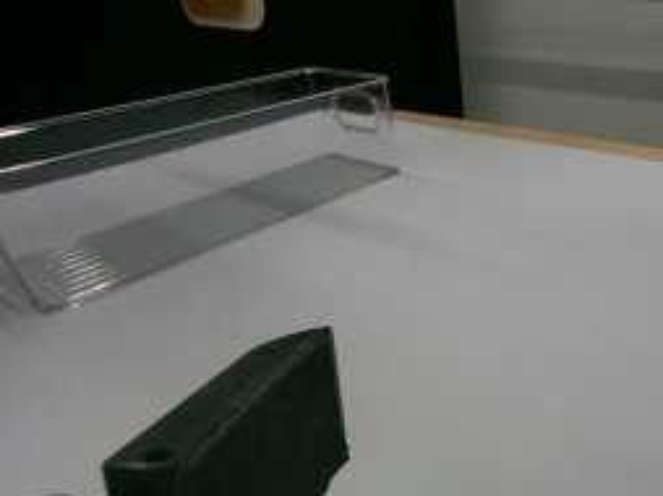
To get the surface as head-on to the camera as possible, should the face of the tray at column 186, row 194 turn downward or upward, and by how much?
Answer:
Turn it up by 12°
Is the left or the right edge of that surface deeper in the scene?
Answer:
Right
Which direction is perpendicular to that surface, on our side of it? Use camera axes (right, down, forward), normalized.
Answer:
(0.55, 0.25, -0.79)
